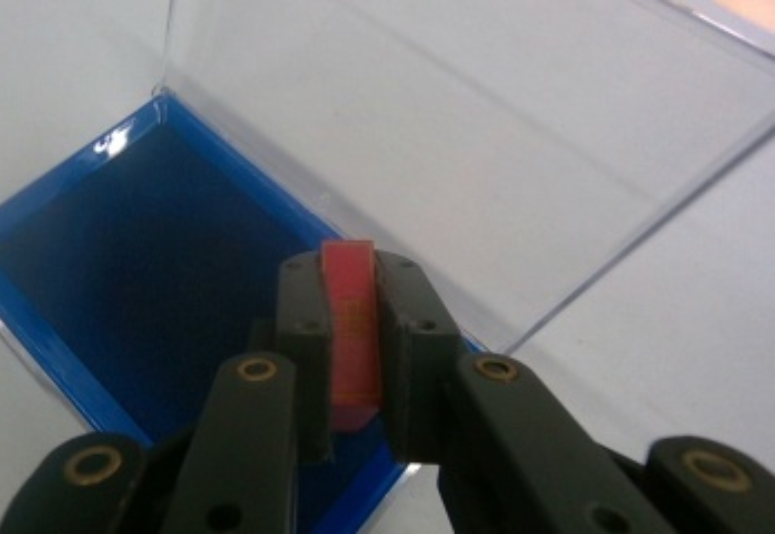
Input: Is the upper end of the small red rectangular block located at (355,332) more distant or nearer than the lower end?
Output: more distant
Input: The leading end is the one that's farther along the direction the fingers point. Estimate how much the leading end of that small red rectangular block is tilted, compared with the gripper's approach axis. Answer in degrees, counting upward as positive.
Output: 43
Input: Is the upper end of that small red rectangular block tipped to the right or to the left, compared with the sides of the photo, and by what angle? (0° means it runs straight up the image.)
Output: 5° to the left
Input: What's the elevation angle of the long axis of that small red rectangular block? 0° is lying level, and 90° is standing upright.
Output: 6°
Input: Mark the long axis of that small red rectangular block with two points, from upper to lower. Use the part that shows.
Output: (347,240) and (363,430)
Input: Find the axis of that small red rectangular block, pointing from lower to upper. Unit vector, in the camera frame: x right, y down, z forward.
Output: x=-0.11, y=-0.86, z=0.49
